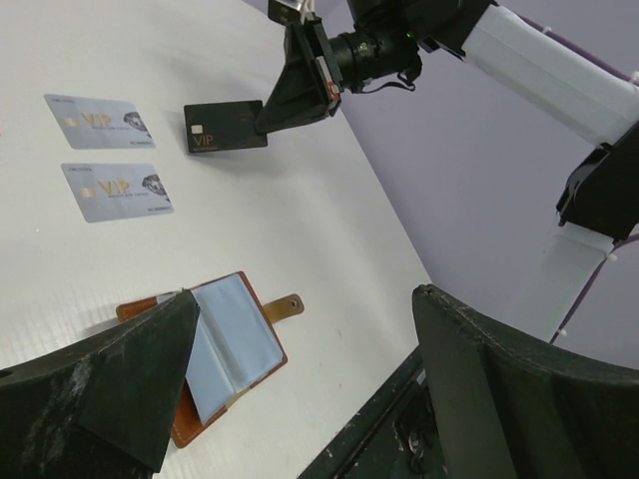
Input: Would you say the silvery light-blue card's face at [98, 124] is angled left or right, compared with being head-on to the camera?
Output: right
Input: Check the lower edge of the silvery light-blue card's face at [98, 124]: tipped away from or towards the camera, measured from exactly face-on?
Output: towards
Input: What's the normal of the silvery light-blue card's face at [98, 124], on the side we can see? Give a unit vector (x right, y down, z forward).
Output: [0.73, -0.45, -0.51]
